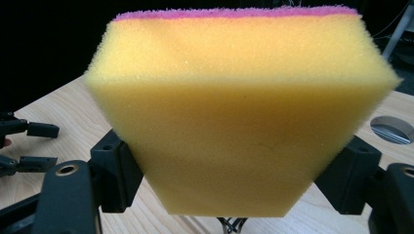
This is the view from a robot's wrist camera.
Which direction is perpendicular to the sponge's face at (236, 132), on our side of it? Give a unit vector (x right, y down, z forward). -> [-0.07, 0.77, -0.63]
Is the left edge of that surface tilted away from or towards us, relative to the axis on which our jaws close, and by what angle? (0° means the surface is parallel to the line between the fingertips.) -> 4 degrees away
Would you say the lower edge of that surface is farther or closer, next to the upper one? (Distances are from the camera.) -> farther
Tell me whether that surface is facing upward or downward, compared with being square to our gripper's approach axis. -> down
